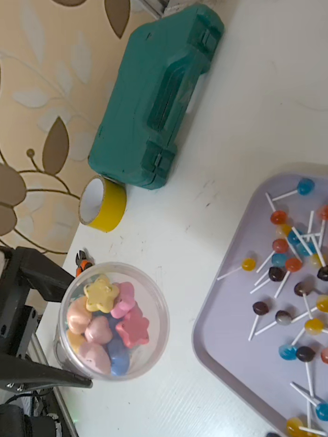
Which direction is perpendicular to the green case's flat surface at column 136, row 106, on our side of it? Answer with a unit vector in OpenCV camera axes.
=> x=-0.67, y=-0.30, z=-0.68
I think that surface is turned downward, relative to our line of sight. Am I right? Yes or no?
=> no
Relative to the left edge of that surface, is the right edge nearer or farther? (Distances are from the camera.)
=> nearer
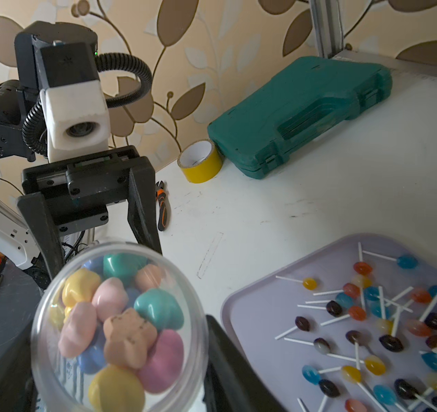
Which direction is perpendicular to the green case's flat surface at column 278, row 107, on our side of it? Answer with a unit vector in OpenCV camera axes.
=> x=-0.33, y=-0.60, z=-0.73
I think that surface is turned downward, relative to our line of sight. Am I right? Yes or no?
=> no
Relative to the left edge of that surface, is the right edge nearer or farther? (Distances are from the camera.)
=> nearer
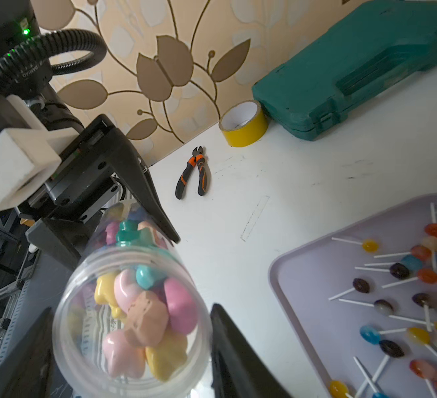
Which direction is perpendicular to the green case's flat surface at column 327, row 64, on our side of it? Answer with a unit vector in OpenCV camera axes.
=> x=-0.36, y=-0.51, z=-0.78
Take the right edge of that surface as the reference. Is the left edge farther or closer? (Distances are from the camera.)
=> farther
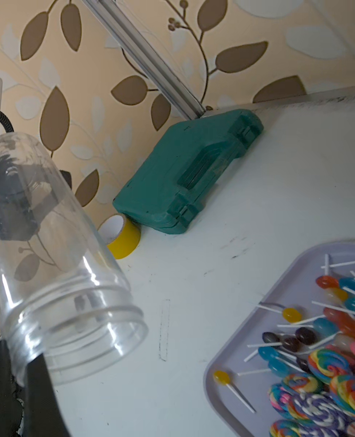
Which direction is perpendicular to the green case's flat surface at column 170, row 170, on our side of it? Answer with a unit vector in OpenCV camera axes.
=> x=-0.51, y=-0.58, z=-0.63
